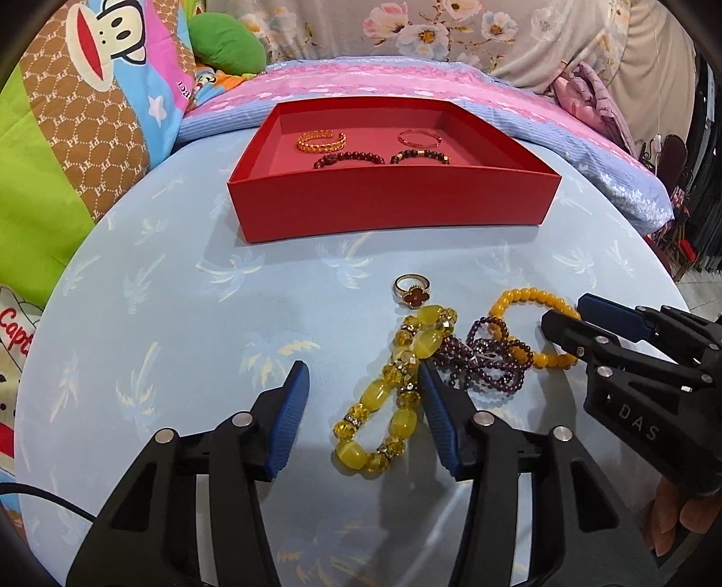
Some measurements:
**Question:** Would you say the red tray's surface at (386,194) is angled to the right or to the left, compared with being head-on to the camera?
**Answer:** right

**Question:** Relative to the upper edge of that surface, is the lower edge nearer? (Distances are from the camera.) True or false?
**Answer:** false

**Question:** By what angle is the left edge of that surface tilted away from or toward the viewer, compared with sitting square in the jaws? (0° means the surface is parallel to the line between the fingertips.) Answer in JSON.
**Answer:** {"direction": "toward", "degrees": 7}

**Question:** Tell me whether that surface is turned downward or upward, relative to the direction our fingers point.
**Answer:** down

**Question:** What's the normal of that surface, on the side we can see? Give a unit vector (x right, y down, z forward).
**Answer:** (0.13, 0.80, -0.59)

